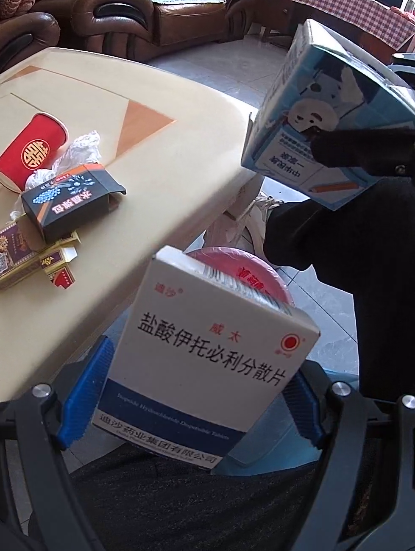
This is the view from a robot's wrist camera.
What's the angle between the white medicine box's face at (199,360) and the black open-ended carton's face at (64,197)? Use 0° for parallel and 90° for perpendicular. 48°
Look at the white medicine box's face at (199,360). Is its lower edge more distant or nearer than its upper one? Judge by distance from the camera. more distant
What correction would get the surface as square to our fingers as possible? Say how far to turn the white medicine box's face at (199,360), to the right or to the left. turn it right by 6°
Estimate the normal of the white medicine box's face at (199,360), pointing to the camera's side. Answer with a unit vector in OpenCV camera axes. [-0.03, 0.24, -0.97]
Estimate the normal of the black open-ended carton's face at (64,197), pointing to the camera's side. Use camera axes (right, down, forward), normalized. [0.34, -0.47, -0.82]
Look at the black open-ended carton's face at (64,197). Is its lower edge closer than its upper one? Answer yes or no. yes
